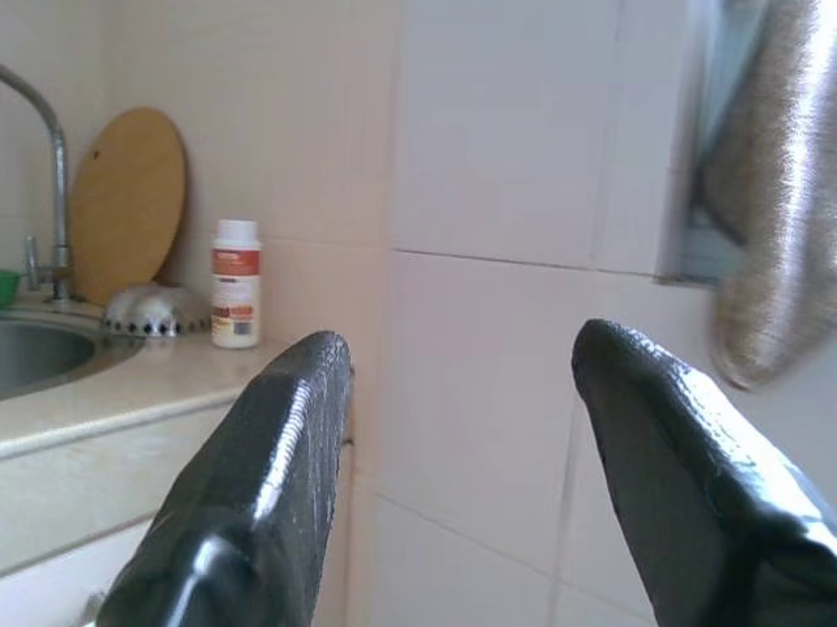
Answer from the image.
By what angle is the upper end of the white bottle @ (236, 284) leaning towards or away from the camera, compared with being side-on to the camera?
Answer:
Towards the camera by 1°
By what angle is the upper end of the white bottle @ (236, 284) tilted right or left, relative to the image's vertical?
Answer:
Right by 1°
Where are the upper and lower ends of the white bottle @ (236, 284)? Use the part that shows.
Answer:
(237, 220) and (235, 348)
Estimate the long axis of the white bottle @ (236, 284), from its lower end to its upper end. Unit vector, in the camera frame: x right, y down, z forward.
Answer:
(0.03, -1.00, -0.06)
